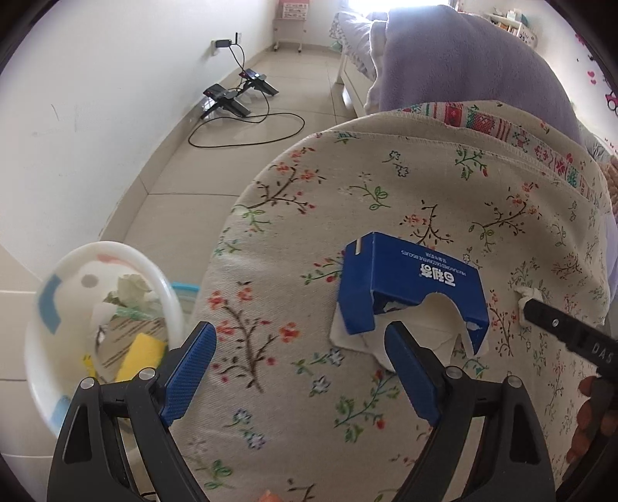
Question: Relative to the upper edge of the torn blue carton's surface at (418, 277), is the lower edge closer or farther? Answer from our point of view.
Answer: closer

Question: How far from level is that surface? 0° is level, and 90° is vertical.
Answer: 6°

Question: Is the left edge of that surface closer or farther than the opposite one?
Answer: closer

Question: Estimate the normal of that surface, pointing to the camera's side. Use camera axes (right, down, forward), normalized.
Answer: x=0.14, y=-0.60, z=-0.79

